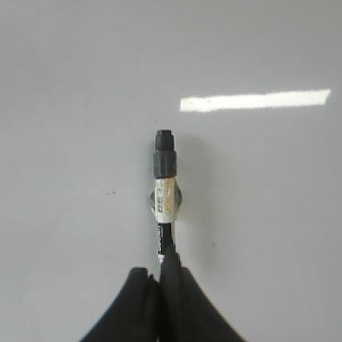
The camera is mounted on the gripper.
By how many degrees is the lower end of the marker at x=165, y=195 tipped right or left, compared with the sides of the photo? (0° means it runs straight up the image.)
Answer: 1° right.
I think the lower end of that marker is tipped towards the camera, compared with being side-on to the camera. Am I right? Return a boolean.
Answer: False
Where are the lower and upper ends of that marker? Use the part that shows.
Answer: x=166, y=262 and x=164, y=129
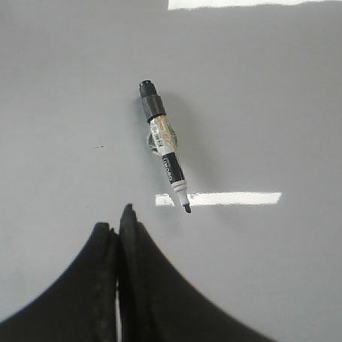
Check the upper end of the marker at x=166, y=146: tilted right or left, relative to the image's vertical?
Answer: Left.
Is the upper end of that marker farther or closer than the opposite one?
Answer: Farther.
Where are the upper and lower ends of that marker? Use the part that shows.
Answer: x=144, y=80 and x=188, y=213
